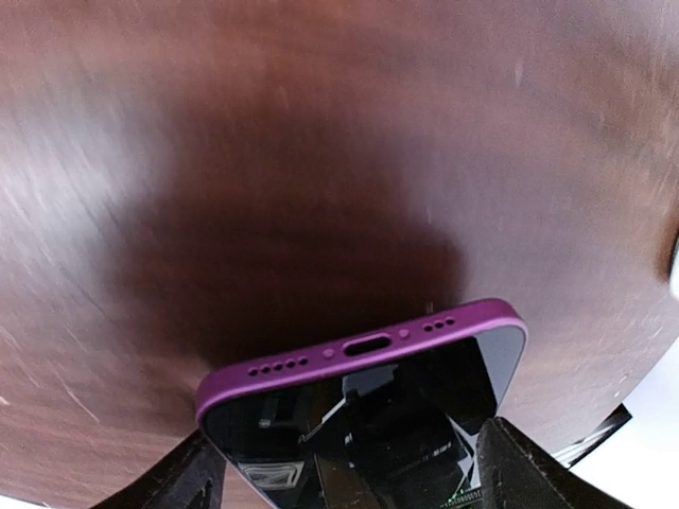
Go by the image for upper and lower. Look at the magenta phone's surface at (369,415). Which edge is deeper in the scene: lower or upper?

lower

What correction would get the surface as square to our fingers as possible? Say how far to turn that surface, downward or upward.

turn it 4° up

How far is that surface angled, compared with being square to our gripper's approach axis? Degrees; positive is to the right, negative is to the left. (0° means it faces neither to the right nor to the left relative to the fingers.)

10

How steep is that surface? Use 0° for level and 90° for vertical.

8°

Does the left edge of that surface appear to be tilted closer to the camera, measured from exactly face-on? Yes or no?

yes

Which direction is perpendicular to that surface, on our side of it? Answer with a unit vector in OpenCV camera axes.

[0.15, 0.46, -0.88]

